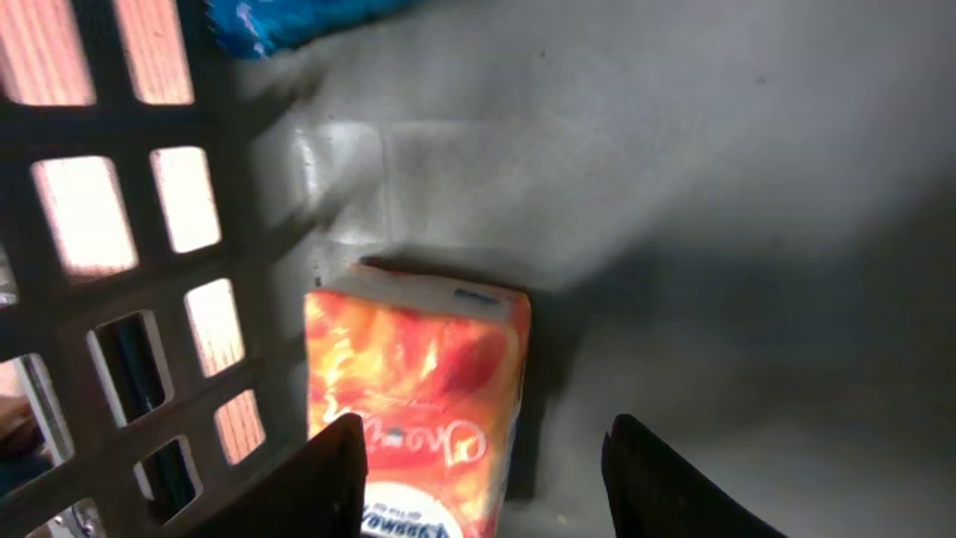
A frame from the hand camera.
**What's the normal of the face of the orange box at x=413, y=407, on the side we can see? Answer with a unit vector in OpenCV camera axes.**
[-0.21, 0.26, -0.94]

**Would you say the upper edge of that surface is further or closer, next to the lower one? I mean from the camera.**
Closer

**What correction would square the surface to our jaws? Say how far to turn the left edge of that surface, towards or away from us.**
Turn it 11 deg towards us

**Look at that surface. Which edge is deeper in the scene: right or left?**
Left

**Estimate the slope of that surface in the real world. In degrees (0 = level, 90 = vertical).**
6 deg

